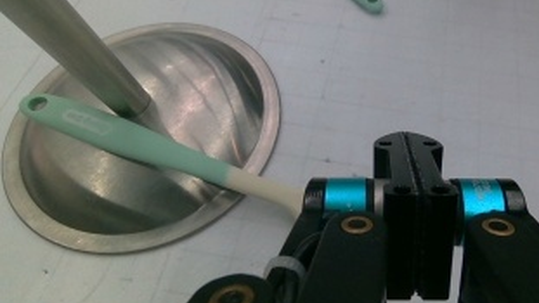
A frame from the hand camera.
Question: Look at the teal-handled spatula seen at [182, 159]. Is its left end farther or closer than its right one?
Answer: Farther

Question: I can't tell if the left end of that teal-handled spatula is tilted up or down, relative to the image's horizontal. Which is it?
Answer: Up

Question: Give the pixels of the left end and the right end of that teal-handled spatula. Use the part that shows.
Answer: [21, 102] and [303, 202]

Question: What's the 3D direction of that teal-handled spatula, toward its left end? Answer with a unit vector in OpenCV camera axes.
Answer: [-0.92, -0.34, 0.18]

